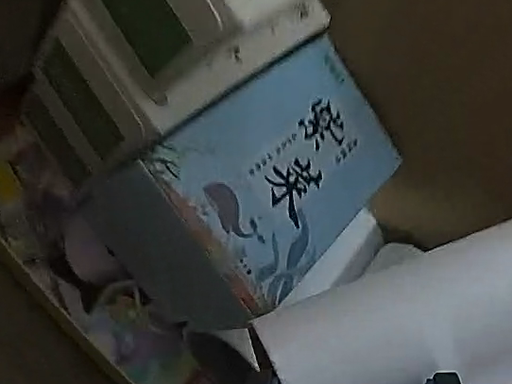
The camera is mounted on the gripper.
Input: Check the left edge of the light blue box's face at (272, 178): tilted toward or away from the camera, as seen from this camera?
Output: Toward the camera
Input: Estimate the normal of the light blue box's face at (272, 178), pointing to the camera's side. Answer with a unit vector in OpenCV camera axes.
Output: (0.52, -0.24, -0.82)
